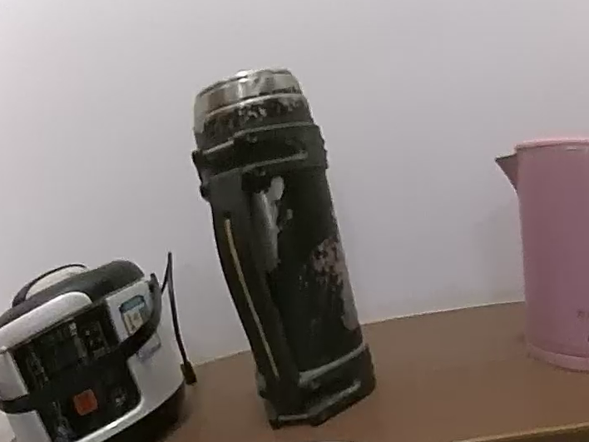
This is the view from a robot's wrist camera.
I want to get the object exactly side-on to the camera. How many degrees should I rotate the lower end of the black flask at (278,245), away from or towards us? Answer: turn it towards us by 2°
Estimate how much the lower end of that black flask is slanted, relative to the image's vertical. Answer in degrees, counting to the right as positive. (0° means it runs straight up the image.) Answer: 12
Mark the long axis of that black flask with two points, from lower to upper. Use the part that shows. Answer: (320,422) and (243,72)
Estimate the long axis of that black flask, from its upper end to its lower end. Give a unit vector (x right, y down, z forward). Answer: x=0.21, y=0.98, z=-0.01
